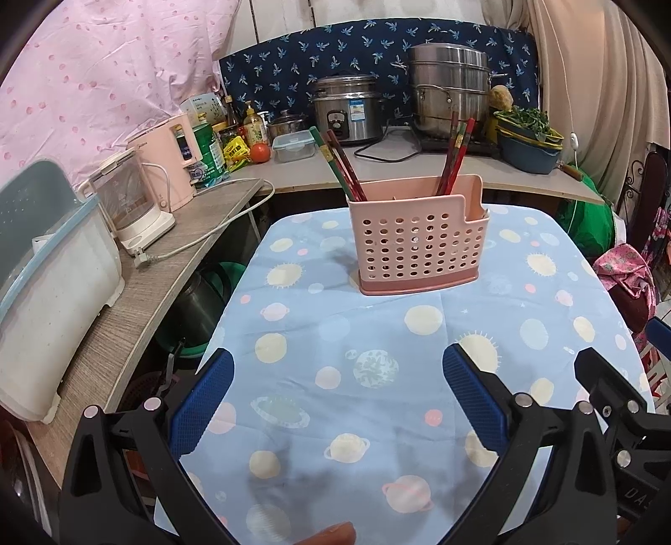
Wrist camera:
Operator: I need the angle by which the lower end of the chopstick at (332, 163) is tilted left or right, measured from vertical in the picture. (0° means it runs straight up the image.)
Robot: 29 degrees right
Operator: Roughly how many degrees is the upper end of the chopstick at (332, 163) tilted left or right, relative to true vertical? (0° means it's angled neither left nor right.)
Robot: 17 degrees left
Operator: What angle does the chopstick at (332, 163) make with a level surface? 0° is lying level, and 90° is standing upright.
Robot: 70 degrees
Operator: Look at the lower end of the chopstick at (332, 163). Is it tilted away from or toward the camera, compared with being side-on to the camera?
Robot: Away
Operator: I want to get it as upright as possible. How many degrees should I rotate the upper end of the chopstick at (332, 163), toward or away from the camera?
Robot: Turn it 12 degrees away from the camera
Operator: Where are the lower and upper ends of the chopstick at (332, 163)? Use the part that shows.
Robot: (352, 201) and (311, 126)
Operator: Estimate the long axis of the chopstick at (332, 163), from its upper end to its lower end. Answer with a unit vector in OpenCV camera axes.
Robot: x=0.41, y=0.52, z=0.75
